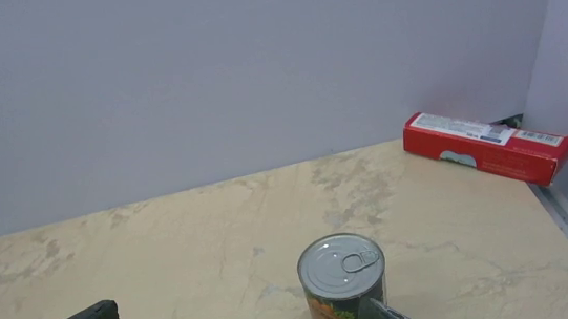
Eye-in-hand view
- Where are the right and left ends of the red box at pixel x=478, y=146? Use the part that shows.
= x=564, y=165 and x=403, y=129
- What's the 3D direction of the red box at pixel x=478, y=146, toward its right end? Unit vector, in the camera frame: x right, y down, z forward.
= (0.75, 0.25, -0.61)
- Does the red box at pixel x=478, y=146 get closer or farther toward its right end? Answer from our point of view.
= Closer.
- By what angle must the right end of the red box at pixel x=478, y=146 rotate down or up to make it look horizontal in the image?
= Turn it up by 13°.
